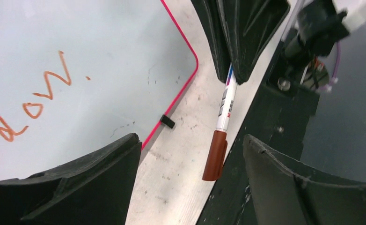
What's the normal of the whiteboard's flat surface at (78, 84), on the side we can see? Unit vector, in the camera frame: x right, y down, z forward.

(0.71, 0.04, -0.71)

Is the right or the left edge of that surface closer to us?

left

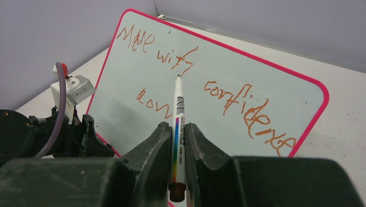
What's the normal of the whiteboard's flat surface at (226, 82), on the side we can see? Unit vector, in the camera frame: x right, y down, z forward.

(-0.47, -0.02, -0.88)

